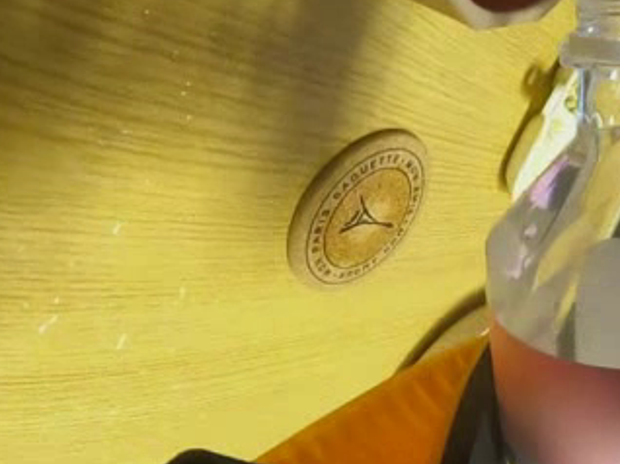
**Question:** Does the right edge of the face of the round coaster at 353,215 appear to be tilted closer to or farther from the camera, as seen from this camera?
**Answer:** Farther from the camera

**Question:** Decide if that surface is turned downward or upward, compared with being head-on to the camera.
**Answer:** Downward

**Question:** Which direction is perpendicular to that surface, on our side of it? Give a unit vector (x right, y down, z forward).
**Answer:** x=0.64, y=0.45, z=-0.62

